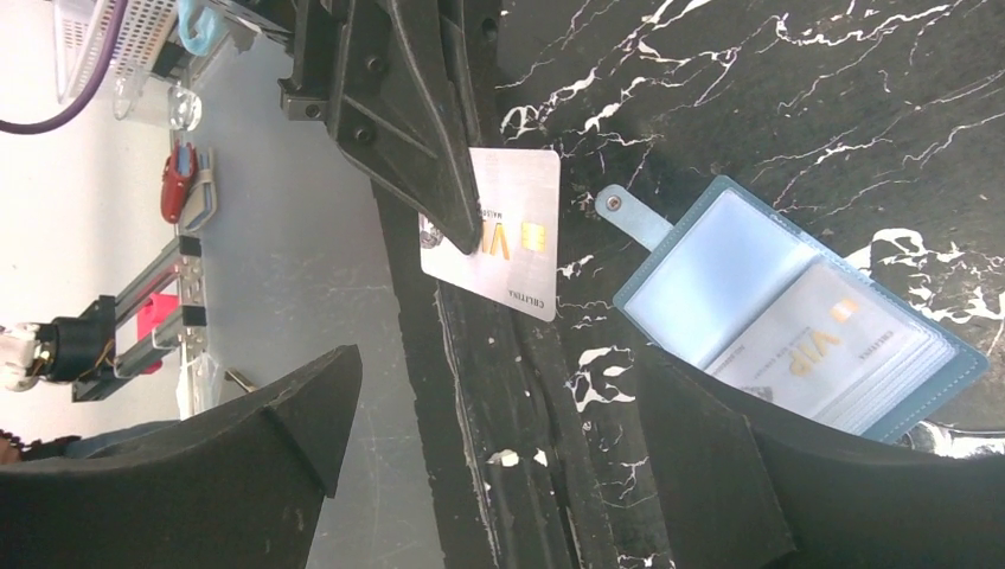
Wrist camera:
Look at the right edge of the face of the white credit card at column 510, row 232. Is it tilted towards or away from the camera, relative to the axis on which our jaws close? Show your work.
Normal (right, down, forward): (-0.80, 0.14, -0.58)
Line between the fingertips: (1.00, -0.01, 0.01)
Result: towards
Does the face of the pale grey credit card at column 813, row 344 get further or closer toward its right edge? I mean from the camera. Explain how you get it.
Normal (right, down, forward): (-0.67, -0.19, -0.72)
Result: closer
